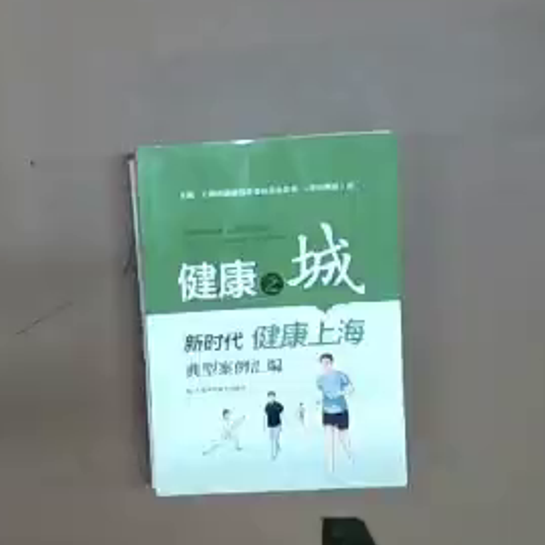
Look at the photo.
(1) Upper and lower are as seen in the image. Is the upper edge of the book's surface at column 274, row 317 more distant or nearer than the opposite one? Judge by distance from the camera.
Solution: nearer
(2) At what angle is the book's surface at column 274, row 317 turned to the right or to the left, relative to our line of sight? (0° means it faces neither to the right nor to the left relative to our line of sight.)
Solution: 9 degrees to the right
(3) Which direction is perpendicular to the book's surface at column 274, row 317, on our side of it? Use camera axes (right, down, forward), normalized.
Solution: x=0.16, y=0.11, z=-0.98
